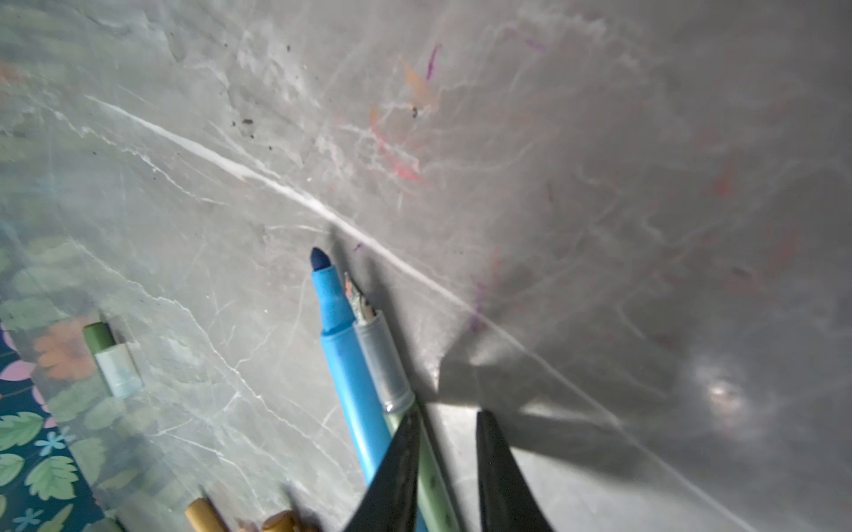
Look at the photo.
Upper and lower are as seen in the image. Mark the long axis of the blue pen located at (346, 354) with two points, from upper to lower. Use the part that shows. (315, 247) and (381, 476)
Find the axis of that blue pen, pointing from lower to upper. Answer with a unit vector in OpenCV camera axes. [-0.27, -0.96, -0.06]
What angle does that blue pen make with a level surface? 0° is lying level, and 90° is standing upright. 6°
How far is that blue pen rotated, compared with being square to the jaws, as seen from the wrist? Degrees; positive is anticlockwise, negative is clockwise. 17
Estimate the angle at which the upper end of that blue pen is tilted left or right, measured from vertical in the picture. Left by 16°
